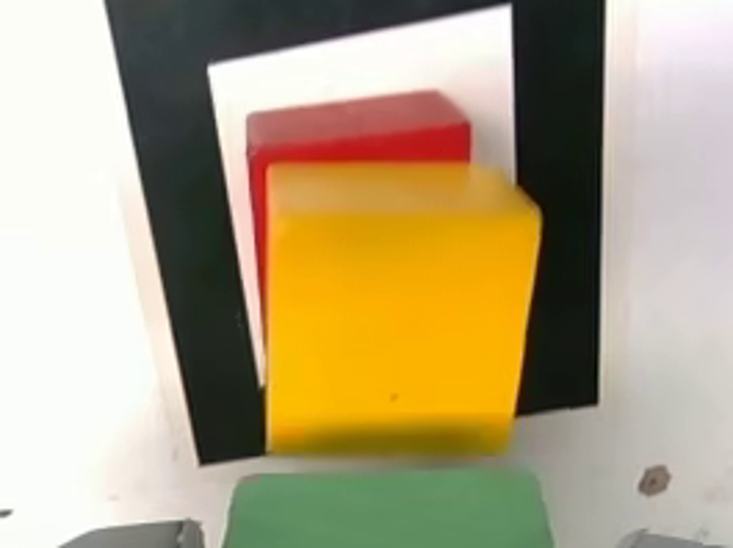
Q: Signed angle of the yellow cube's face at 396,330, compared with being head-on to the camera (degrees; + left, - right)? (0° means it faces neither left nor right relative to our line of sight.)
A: -7
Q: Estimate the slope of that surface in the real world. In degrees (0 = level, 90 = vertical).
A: 0 deg
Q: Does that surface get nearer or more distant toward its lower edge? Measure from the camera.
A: More distant
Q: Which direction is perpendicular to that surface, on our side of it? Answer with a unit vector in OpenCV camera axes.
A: [0.09, 0.27, -0.96]
